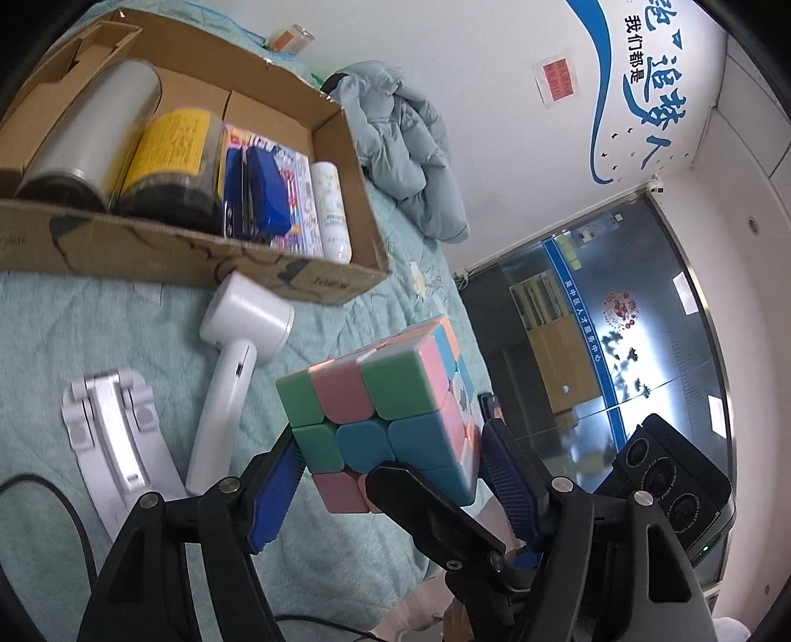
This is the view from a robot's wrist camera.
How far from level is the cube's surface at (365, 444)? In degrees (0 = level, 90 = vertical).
77 deg
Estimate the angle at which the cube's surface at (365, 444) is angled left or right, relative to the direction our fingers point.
16 deg left
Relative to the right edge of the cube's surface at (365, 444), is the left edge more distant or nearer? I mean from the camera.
More distant
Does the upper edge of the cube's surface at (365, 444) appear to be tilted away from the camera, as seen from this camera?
No
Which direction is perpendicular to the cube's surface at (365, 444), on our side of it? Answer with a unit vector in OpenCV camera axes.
(-0.26, 0.13, -0.96)
